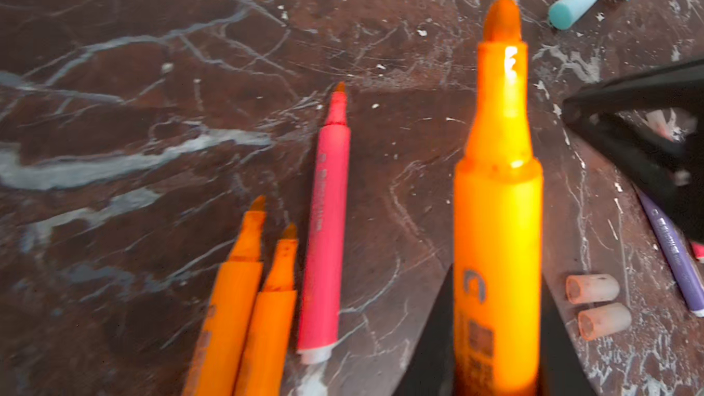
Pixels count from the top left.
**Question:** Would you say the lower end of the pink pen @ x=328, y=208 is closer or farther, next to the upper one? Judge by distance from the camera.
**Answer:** closer

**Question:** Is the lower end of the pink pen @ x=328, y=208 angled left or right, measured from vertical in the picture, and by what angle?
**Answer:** 5° left

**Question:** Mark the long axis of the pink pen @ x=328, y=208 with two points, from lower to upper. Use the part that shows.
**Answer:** x=315, y=363 and x=339, y=82

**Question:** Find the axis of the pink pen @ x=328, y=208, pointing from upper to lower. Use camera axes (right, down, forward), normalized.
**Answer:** (-0.01, 0.99, -0.16)

